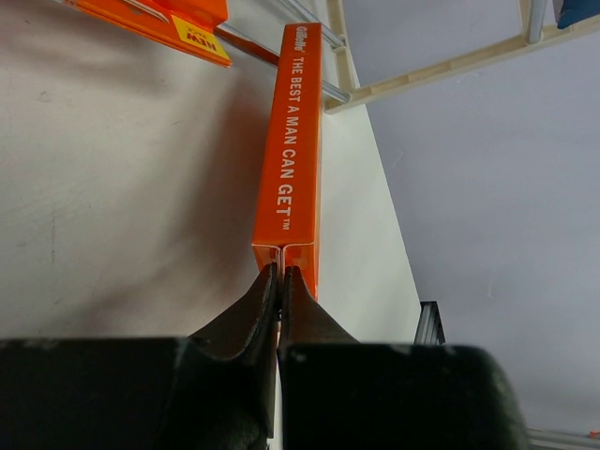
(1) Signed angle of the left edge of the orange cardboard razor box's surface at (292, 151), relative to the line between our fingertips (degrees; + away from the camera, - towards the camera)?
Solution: -2
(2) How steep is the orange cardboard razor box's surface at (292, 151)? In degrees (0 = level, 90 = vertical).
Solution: 58 degrees
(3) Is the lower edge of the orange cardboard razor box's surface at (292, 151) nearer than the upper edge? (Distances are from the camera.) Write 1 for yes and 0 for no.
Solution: 1
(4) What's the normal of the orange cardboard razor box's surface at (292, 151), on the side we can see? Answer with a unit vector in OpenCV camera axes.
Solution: [0.04, -0.59, -0.81]
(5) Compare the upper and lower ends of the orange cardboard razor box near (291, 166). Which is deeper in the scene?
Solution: the upper end
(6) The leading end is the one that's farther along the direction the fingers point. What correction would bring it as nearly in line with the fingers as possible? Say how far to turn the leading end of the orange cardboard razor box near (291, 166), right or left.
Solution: turn it 2 degrees left
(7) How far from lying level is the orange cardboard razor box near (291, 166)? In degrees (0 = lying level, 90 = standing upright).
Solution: 8 degrees
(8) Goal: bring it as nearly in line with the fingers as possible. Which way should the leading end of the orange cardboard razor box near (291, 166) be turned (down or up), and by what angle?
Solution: turn it 5 degrees down
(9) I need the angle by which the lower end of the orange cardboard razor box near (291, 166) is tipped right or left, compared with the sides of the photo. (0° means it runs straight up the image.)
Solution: 5 degrees left
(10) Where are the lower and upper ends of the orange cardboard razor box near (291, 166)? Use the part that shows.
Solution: (280, 296) and (303, 22)
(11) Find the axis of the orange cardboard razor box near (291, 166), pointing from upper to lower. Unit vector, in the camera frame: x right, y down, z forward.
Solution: [-0.05, 0.82, -0.57]
